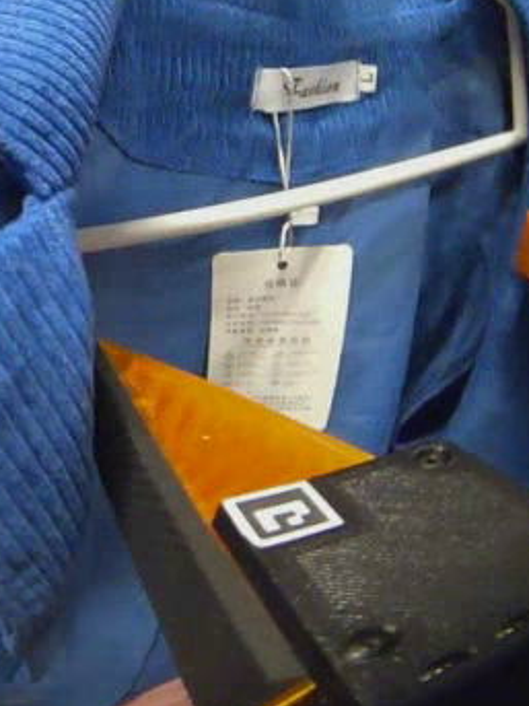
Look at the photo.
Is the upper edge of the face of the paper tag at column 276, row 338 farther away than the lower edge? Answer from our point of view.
No

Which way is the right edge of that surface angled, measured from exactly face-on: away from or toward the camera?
Away

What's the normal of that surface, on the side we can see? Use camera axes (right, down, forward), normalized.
x=0.12, y=0.56, z=-0.82

